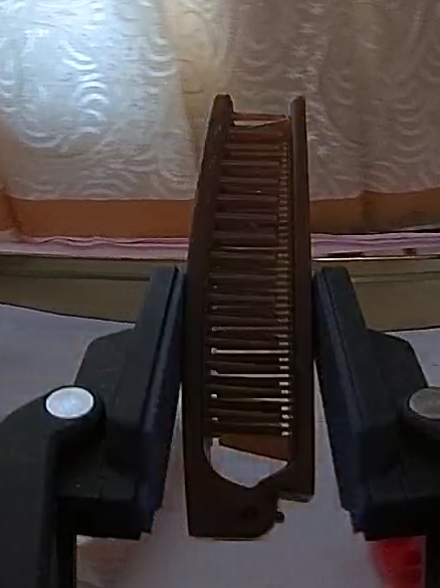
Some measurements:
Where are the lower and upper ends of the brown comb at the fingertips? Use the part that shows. column 245, row 539 and column 258, row 96
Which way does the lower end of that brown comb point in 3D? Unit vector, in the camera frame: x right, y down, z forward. [-0.05, 0.91, -0.42]
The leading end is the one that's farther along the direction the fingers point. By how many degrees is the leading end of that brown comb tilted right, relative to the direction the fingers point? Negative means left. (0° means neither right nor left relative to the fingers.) 2
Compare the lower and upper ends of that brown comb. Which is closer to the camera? lower
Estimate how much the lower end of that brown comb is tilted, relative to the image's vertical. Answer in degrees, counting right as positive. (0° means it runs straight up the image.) -2
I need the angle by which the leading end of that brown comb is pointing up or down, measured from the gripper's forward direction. up by 35°
